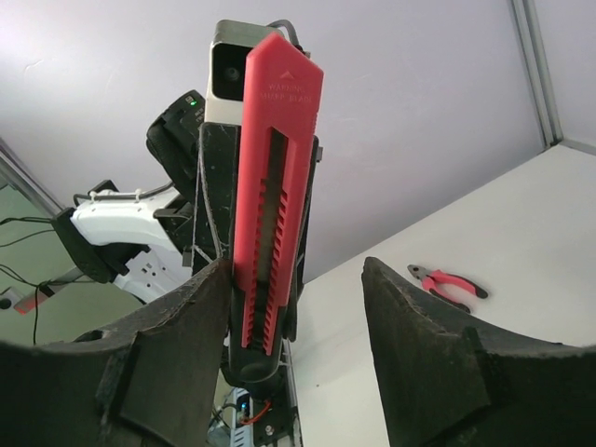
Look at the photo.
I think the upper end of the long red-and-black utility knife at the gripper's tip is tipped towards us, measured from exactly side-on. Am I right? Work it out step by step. Ends: upper (289, 35); lower (249, 381)
Axis, lower to upper (right, down, forward): [0.14, -0.82, -0.56]
Result: Yes
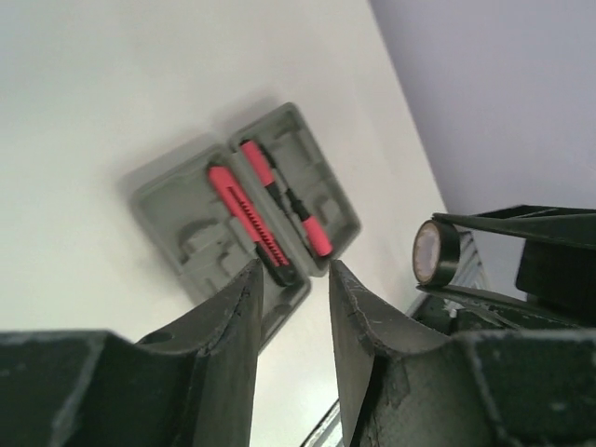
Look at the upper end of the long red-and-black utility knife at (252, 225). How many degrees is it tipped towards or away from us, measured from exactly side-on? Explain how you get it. Ends: upper (212, 163); lower (291, 285)
Axis, lower to upper (right, down, forward): [-0.51, -0.83, -0.24]
Result: 11° towards
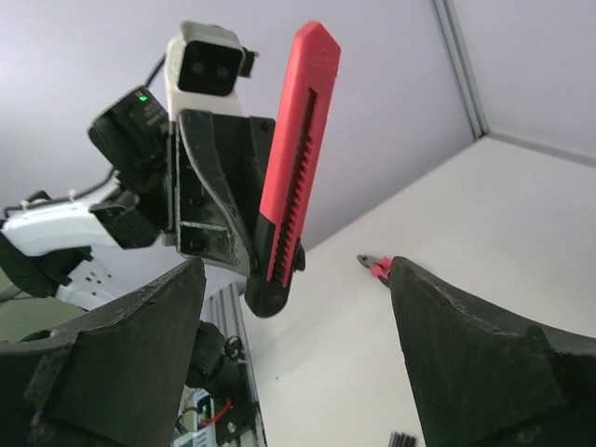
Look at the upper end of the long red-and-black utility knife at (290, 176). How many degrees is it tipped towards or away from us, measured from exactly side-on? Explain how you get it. Ends: upper (316, 22); lower (265, 317)
Axis, lower to upper (right, down, forward): [0.17, -0.87, -0.47]
Result: 24° towards
